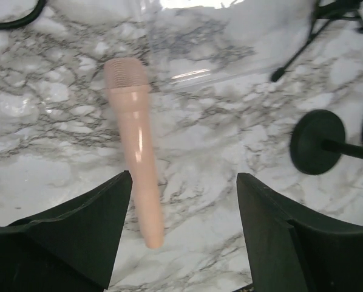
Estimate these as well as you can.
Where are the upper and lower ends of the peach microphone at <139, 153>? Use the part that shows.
<121, 58> and <156, 247>

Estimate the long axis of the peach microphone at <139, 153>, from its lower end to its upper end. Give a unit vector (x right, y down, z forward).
x=-0.11, y=-0.94, z=-0.31

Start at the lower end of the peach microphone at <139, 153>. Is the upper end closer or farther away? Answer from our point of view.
closer

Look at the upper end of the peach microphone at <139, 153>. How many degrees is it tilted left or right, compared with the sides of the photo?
10 deg left

